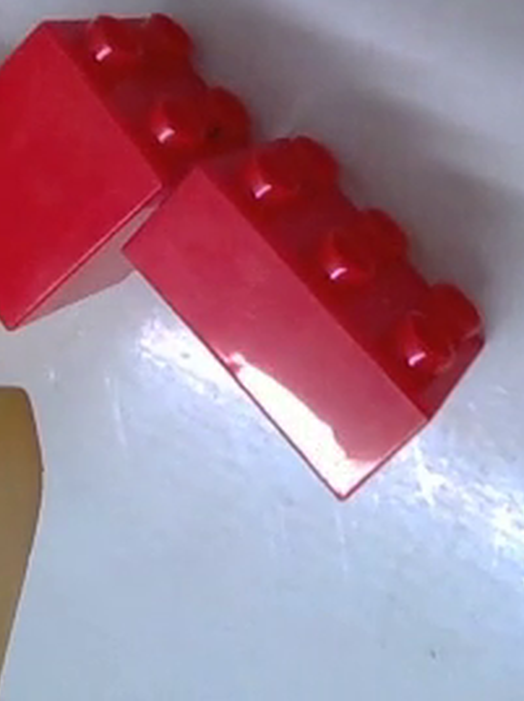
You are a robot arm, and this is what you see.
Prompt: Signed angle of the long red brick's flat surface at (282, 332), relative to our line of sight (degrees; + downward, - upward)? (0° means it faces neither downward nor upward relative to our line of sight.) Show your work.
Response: Normal (right, down, forward): (-0.40, 0.30, -0.87)
Result: 18

